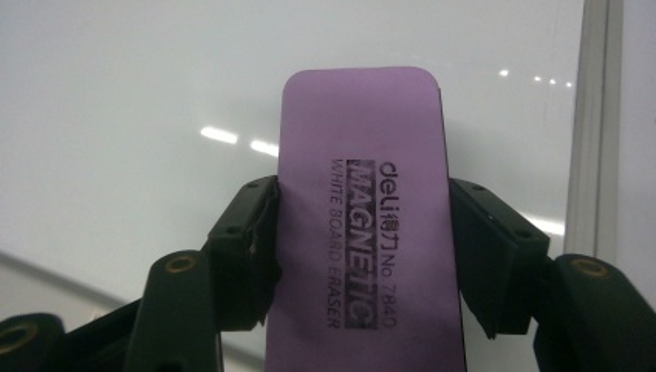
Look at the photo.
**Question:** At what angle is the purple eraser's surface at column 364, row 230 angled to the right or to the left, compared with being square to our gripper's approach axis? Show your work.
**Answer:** Normal (right, down, forward): x=-0.08, y=-0.24, z=-0.97
Fingers: x=-0.01, y=-0.31, z=0.95
Result: to the left by 6°

